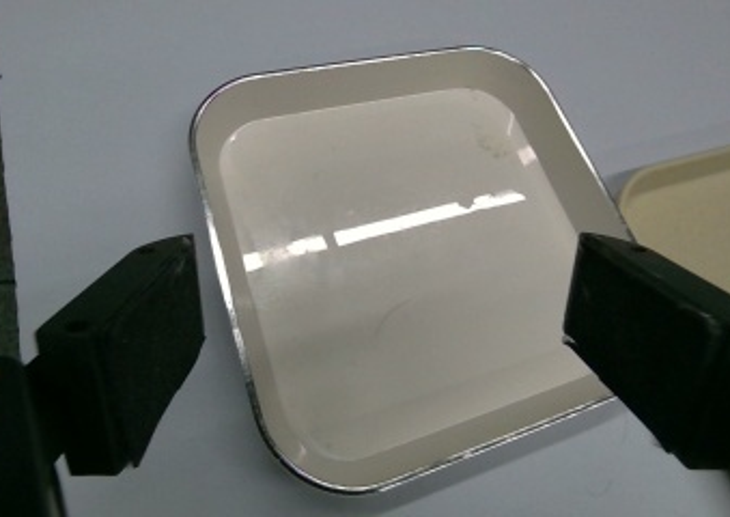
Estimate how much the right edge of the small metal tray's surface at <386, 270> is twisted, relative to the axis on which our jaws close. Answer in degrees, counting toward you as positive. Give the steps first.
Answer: Normal (right, down, forward): x=0.17, y=-0.37, z=-0.91
Line between the fingertips: x=1.00, y=0.00, z=0.02
Result: -9
